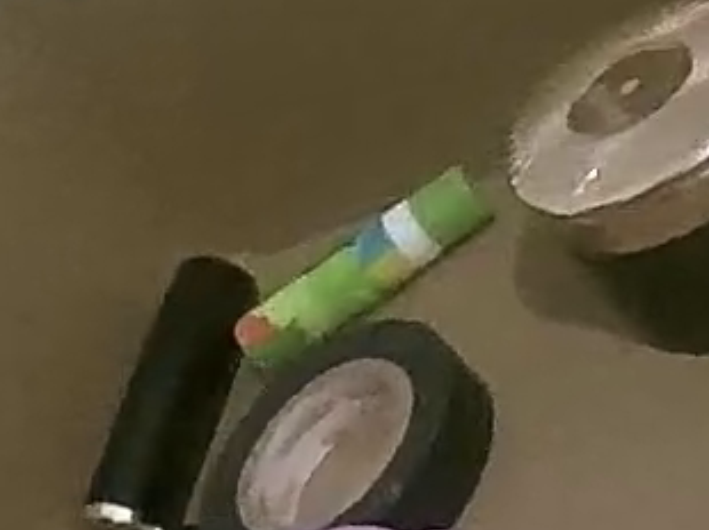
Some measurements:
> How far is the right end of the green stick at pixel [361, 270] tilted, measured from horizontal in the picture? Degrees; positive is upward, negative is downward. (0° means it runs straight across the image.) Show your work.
Ends: right [483, 189]; left [240, 353]
Result: 34
